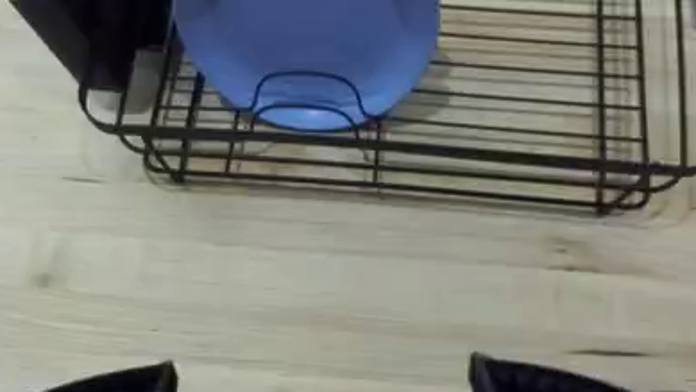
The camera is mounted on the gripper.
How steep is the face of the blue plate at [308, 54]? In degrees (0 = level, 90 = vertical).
55°
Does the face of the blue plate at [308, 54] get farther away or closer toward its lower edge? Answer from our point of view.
Farther away
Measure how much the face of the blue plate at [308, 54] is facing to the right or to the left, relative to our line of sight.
5° to the left
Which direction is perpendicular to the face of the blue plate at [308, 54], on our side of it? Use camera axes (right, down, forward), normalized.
x=-0.04, y=0.47, z=-0.88
